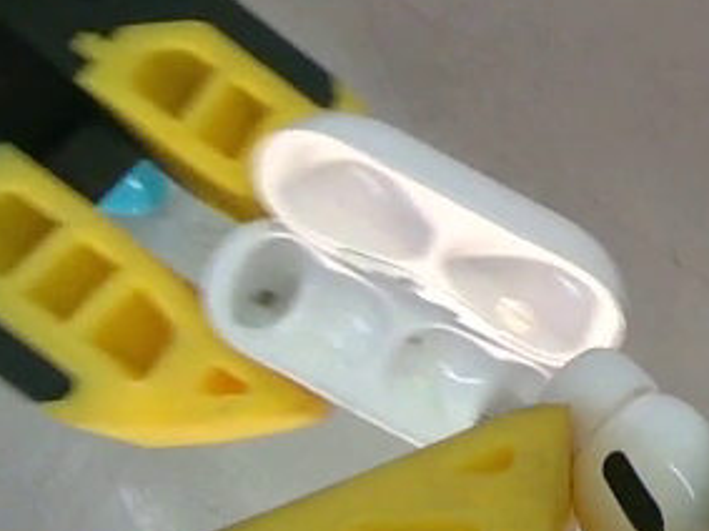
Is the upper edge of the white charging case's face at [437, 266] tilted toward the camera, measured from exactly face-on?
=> yes
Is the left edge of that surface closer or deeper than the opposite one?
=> deeper
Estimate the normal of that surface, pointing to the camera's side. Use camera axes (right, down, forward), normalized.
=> x=-0.45, y=0.52, z=-0.72
